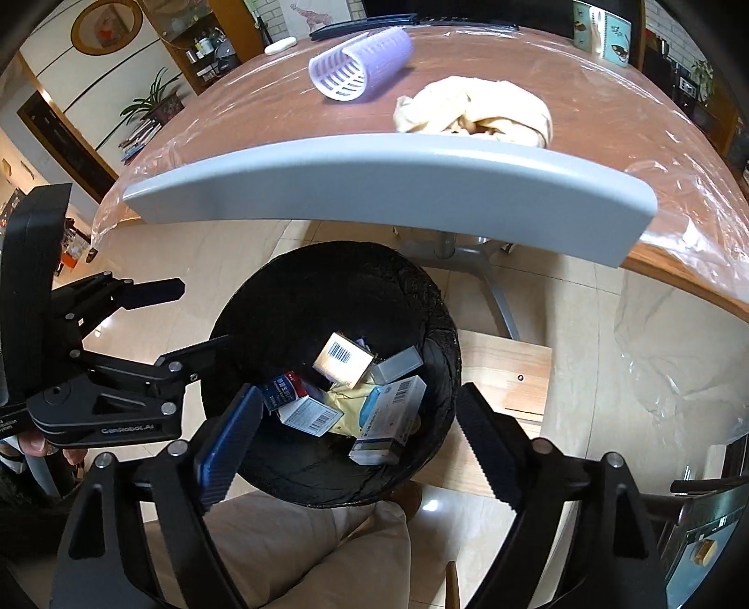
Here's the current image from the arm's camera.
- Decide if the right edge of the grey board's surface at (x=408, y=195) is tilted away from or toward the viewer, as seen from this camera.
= Toward.
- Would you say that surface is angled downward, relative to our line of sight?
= Yep.
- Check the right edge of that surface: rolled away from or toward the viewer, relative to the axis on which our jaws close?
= Toward.
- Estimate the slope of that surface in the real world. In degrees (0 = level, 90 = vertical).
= 89 degrees.
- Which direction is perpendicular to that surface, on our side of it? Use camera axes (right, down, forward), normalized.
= (-0.29, 0.88, -0.38)
